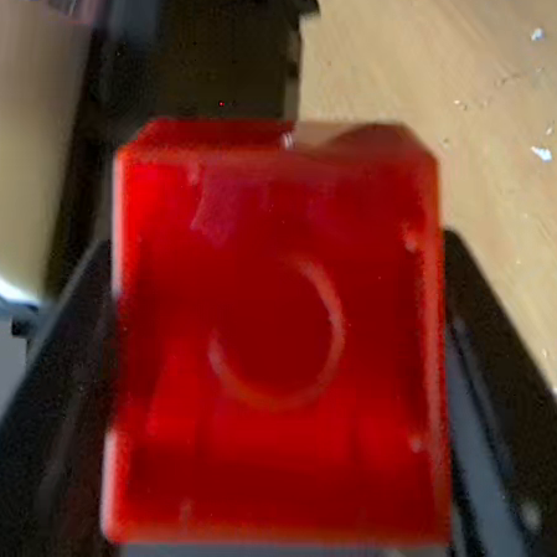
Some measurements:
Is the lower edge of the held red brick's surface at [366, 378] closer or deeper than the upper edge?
deeper

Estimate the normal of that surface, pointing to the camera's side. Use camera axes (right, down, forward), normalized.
(-0.06, 0.25, -0.97)

